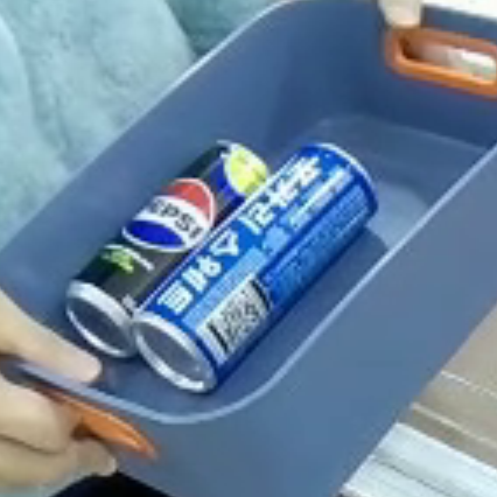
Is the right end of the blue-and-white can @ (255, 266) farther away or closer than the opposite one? farther away
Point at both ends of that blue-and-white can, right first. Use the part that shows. (359, 166) and (155, 369)
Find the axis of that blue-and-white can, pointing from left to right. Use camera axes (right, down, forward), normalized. [0.62, -0.62, 0.49]
